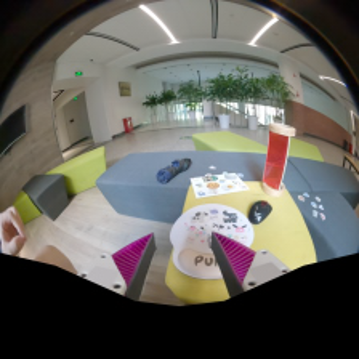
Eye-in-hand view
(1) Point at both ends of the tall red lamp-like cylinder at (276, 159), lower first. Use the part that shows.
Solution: (269, 194) and (280, 123)
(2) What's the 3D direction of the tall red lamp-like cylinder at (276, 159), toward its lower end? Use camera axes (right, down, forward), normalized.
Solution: x=0.15, y=0.84, z=0.53
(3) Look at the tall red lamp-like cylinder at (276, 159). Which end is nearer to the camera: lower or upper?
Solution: the upper end
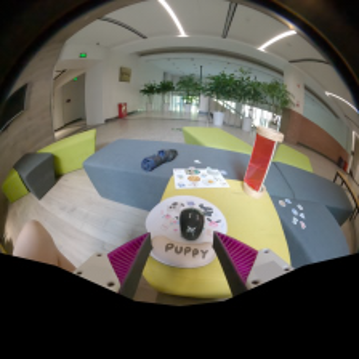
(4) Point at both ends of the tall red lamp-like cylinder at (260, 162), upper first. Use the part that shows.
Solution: (268, 128) and (249, 195)
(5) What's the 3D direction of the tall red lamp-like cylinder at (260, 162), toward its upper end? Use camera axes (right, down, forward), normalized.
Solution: x=-0.01, y=-0.81, z=-0.59
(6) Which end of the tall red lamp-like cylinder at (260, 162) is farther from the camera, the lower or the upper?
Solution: the lower end
